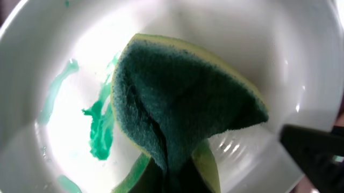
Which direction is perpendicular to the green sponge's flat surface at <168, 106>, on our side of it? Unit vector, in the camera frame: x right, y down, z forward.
[0.04, 0.02, -1.00]
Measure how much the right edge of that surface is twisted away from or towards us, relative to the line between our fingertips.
3 degrees away from us
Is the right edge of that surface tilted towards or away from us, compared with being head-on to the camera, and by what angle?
1 degree away from us
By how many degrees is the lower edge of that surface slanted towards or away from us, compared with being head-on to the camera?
5 degrees away from us
